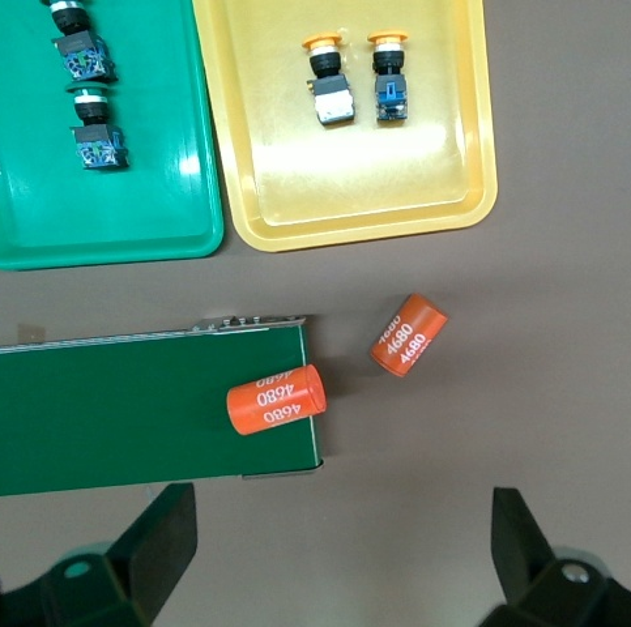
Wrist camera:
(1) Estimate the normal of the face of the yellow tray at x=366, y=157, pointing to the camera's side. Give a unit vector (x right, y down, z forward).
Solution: (-0.10, 0.20, -0.97)
